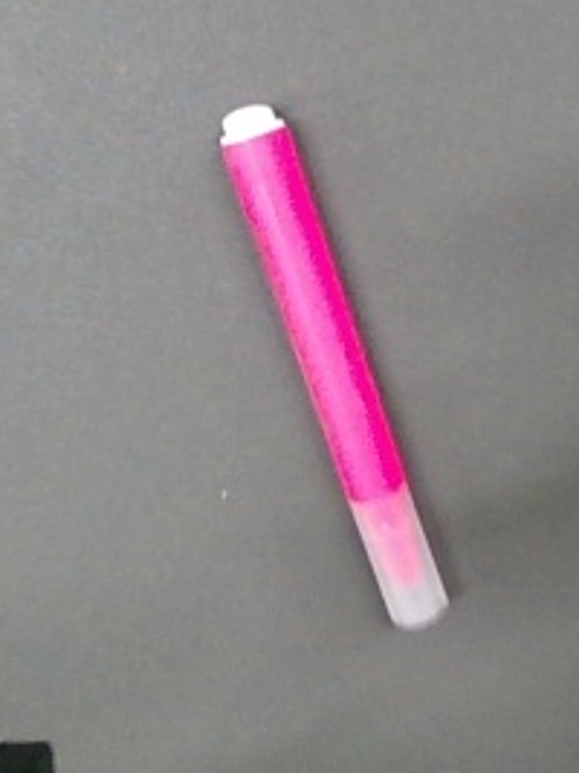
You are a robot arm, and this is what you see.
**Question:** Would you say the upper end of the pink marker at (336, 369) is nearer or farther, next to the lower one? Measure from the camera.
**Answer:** Nearer

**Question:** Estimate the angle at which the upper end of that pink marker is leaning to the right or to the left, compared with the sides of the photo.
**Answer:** To the left by 19 degrees

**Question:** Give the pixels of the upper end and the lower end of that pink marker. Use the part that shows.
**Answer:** (246, 106) and (423, 626)

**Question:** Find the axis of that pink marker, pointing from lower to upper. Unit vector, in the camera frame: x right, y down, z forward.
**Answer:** x=-0.32, y=-0.93, z=-0.19

